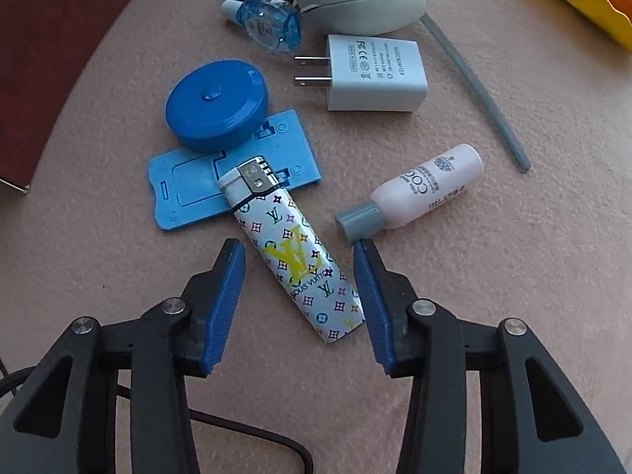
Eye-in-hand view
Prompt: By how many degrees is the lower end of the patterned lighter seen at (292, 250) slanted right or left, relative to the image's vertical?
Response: right by 35°

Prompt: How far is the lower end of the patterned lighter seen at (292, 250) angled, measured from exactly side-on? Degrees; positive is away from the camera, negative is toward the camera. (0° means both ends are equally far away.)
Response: 2

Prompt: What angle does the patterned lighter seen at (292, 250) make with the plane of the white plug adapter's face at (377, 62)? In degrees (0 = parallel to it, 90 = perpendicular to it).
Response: 5°

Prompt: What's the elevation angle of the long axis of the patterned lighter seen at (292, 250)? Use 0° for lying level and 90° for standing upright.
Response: 6°

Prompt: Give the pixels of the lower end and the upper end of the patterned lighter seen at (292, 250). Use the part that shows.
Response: (351, 331) and (236, 166)

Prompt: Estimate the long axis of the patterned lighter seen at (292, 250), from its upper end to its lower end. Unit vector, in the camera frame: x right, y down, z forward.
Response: x=0.57, y=0.82, z=0.04

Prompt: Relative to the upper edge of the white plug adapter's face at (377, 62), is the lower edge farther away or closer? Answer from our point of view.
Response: closer

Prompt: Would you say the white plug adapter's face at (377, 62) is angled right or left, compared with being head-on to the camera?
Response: right

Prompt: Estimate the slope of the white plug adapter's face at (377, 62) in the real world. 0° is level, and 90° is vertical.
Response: 1°

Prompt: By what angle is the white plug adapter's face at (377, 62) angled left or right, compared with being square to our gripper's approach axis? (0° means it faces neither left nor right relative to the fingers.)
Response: right by 1°

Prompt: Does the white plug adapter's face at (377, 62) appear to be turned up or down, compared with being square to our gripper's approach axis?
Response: up

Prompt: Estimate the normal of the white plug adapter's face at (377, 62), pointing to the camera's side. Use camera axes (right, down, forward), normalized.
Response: x=0.08, y=-0.10, z=-0.99

